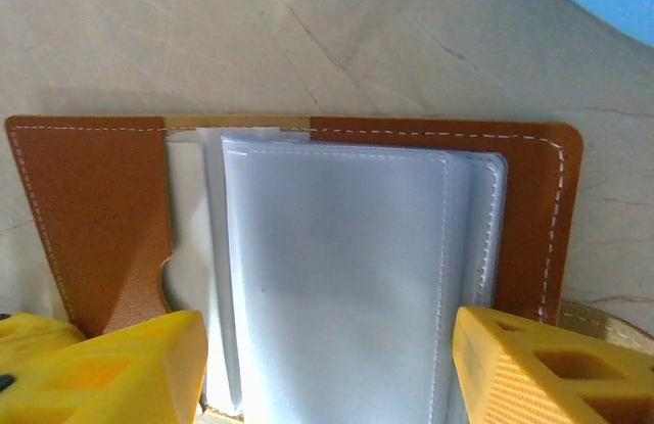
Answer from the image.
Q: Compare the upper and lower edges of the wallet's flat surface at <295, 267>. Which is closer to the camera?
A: Upper.
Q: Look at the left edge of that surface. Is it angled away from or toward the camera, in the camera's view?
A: Away.
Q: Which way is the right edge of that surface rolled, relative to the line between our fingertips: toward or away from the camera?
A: Toward.
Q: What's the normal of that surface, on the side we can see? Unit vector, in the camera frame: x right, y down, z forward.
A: [-0.34, 0.31, -0.89]
